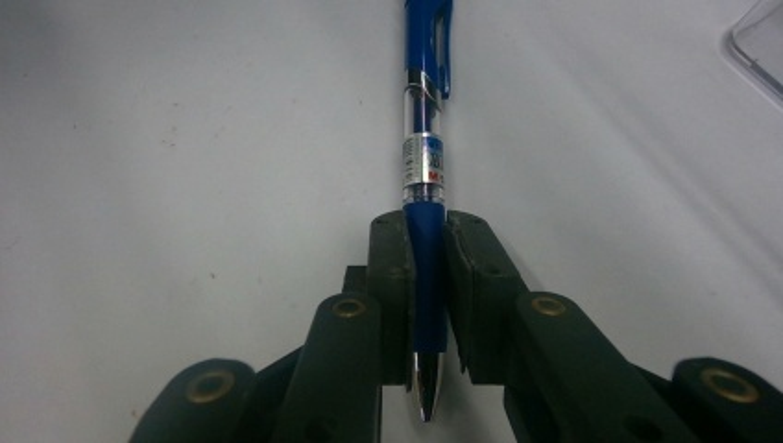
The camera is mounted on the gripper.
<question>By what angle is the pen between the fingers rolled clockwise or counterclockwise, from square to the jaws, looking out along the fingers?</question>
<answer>CCW by 1°</answer>
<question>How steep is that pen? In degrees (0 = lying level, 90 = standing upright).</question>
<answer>3°</answer>
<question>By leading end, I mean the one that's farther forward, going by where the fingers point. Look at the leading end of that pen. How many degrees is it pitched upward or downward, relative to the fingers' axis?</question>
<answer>up by 58°</answer>
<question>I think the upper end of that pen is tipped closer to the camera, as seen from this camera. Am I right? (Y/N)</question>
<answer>N</answer>
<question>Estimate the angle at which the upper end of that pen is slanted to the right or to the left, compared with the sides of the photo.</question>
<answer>left by 2°</answer>
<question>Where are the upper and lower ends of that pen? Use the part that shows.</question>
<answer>(420, 0) and (431, 421)</answer>
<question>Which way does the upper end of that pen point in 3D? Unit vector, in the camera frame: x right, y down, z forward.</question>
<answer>x=0.00, y=-0.97, z=0.24</answer>
